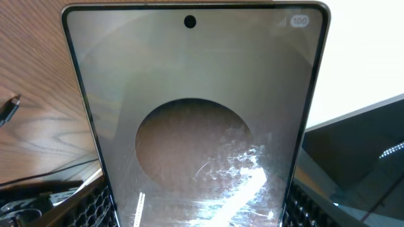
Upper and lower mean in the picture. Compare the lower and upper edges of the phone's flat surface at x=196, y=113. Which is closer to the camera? upper
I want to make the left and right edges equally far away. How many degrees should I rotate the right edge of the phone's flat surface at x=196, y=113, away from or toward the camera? turn it 4 degrees away from the camera
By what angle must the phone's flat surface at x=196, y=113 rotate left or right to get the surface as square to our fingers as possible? turn it 2 degrees right
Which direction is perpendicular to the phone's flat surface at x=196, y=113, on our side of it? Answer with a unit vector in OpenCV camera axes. (-0.04, 0.40, -0.92)
